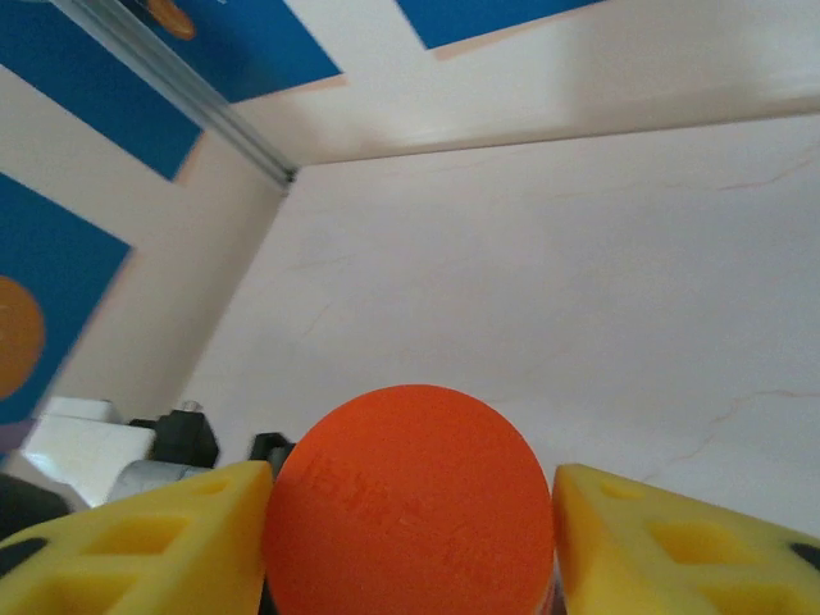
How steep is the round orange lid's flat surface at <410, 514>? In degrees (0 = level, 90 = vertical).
27°
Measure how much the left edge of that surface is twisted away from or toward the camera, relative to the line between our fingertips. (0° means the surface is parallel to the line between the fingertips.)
6° away from the camera
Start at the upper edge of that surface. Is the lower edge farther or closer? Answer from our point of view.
closer
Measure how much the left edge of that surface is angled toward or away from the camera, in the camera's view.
6° away from the camera
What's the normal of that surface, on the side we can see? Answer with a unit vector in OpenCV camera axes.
x=-0.10, y=-0.53, z=-0.84
